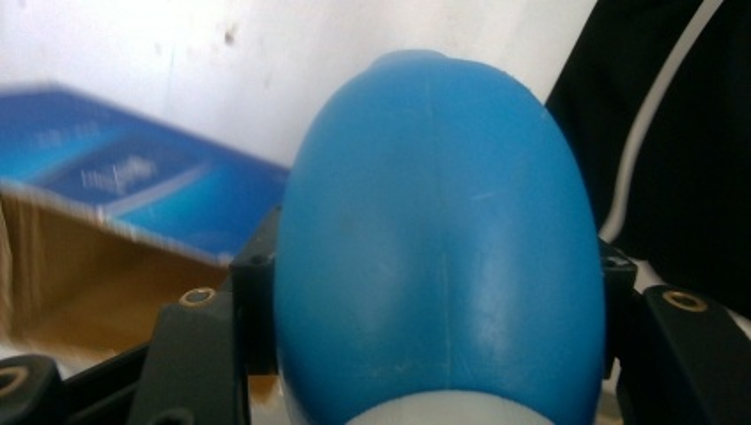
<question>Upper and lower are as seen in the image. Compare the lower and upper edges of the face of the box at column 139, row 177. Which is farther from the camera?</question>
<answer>Upper</answer>
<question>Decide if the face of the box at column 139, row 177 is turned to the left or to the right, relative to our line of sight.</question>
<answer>Right</answer>
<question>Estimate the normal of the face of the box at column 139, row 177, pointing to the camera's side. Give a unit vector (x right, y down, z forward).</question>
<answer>x=0.37, y=-0.86, z=-0.36</answer>
